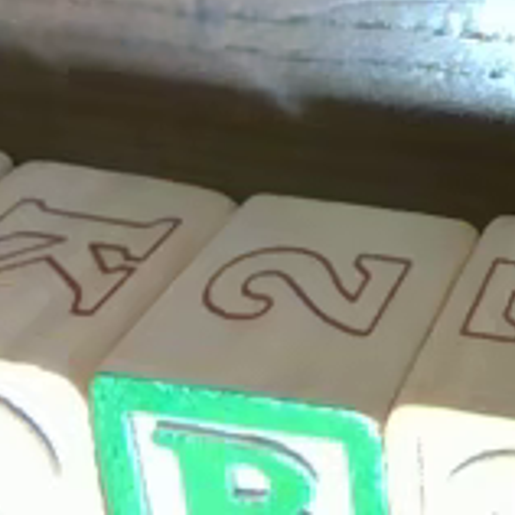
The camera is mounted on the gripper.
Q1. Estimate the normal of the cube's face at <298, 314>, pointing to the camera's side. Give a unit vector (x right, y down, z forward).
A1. [-0.14, -0.76, -0.63]

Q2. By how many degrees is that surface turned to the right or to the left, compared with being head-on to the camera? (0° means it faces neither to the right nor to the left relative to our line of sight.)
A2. 11 degrees to the left

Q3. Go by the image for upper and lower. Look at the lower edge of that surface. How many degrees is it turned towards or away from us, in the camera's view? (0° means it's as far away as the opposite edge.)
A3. 47 degrees towards us

